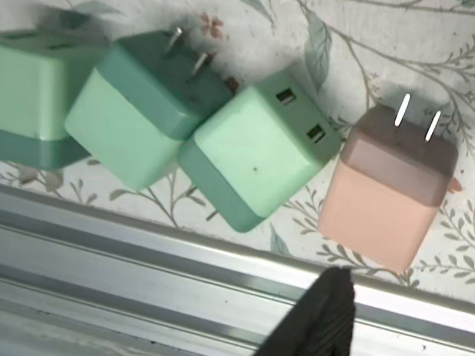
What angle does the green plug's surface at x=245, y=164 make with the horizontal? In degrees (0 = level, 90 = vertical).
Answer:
2°
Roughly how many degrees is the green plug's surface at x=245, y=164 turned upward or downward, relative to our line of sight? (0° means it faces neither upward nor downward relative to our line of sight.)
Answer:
25° down
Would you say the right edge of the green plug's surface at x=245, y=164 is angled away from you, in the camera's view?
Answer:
no
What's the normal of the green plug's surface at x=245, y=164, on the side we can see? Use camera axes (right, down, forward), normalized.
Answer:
[-0.53, 0.39, -0.75]
